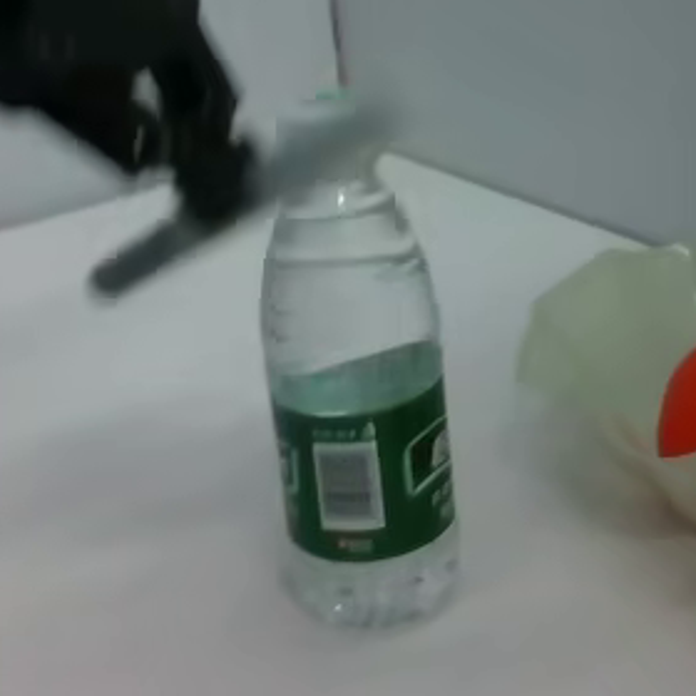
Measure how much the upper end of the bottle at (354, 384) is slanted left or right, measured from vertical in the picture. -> 5 deg left
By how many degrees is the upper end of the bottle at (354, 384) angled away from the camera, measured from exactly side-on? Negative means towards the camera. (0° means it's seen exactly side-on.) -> -18
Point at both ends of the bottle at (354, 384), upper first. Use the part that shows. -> (334, 158) and (374, 625)
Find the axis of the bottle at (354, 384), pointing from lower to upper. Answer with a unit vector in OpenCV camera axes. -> [-0.09, -0.96, -0.28]
